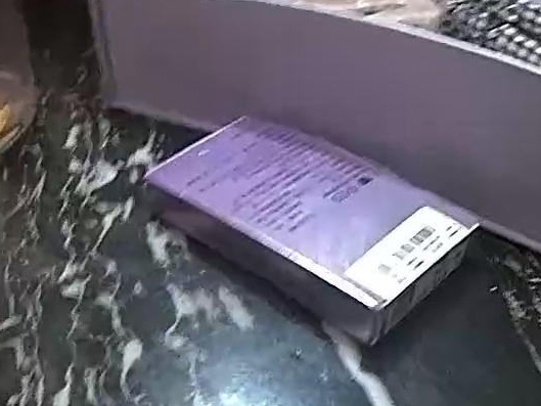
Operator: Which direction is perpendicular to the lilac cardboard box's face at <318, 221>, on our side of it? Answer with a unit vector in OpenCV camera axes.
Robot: [-0.03, -0.79, -0.61]
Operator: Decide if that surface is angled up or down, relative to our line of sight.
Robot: Up
